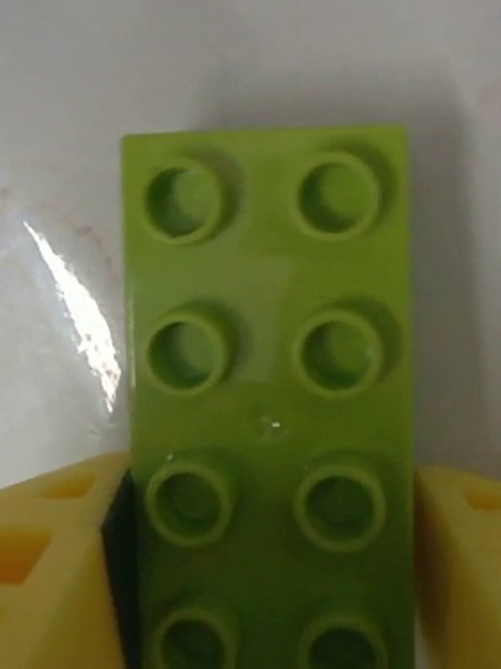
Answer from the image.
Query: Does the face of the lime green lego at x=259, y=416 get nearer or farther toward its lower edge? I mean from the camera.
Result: farther
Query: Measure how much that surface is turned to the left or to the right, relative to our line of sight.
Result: to the left by 7 degrees
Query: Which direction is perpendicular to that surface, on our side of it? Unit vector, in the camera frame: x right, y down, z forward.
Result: [-0.13, 0.17, -0.98]
